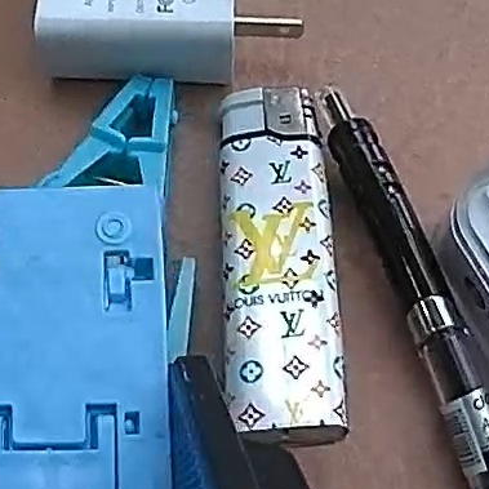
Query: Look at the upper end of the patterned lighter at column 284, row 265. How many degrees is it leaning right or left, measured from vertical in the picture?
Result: 4 deg left.
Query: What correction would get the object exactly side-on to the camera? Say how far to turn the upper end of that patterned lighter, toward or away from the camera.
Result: Turn it 31 deg toward the camera.
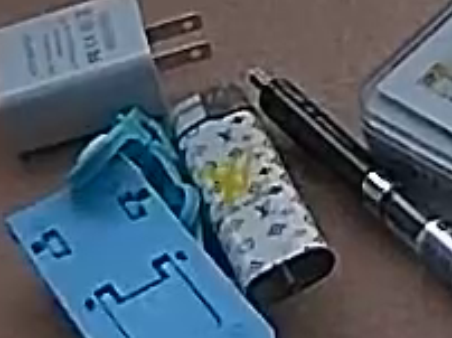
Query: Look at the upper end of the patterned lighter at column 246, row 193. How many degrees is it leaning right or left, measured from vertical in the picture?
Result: 25 deg left.
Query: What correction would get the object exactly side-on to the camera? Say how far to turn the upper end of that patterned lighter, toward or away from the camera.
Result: Turn it 53 deg toward the camera.
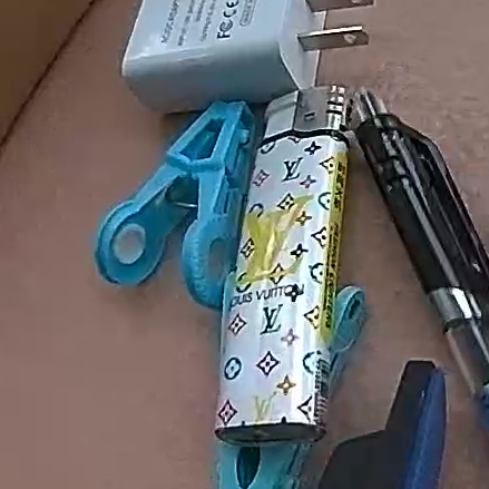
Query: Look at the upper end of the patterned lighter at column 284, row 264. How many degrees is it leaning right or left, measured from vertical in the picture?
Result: 7 deg right.
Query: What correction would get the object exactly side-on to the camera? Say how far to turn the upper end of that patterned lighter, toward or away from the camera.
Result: Turn it 32 deg toward the camera.
